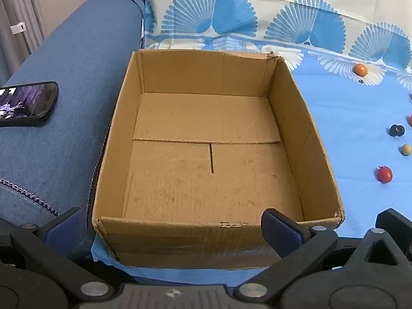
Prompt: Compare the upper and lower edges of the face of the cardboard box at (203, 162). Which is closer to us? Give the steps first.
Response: Normal (right, down, forward): (0.08, -0.62, -0.78)
Result: Lower.

